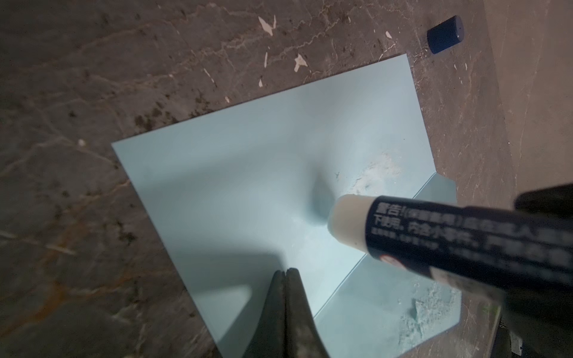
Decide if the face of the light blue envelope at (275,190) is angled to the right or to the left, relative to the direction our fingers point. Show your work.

Normal (right, down, forward): (0.54, -0.04, -0.84)
Fingers: (-0.01, -0.49, 0.87)
Result: Right.

